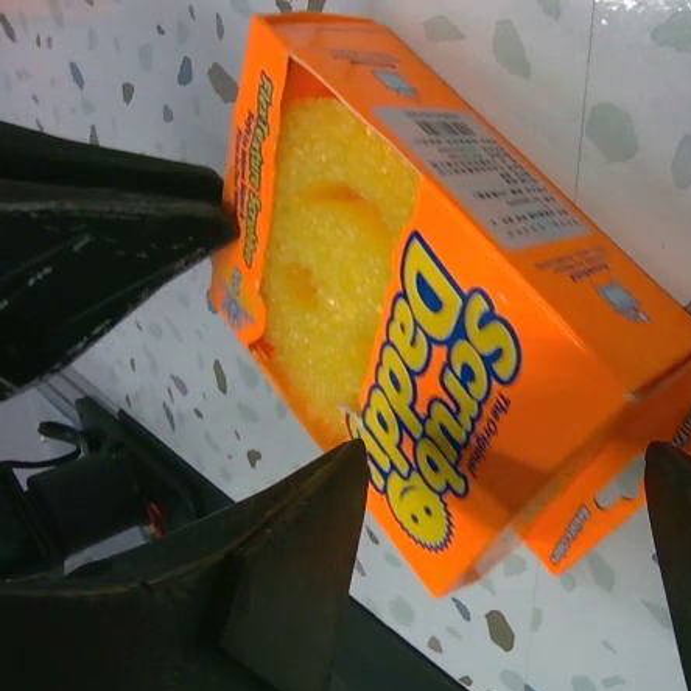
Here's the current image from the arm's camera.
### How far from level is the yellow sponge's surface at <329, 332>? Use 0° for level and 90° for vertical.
3°

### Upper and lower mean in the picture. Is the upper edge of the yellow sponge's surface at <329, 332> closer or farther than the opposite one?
closer

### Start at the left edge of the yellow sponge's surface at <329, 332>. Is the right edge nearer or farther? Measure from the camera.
nearer

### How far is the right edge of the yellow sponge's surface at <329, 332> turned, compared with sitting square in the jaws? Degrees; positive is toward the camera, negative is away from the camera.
41

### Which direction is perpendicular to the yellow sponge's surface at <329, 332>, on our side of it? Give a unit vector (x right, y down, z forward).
x=-0.82, y=0.25, z=-0.52

